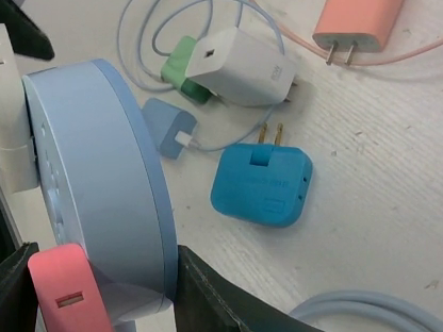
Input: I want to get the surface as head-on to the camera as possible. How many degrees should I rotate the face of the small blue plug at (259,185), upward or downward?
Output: turn it down by 17 degrees
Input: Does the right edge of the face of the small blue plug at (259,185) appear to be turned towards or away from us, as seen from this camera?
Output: towards
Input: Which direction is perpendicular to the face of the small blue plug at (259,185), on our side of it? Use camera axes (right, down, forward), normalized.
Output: x=-0.48, y=-0.30, z=-0.82
